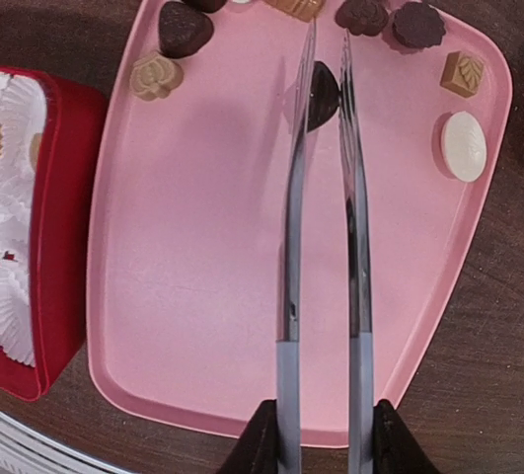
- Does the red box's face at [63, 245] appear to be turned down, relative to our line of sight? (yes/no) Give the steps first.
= Normal (right, down, forward): x=0.96, y=0.28, z=0.04
Result: Yes.
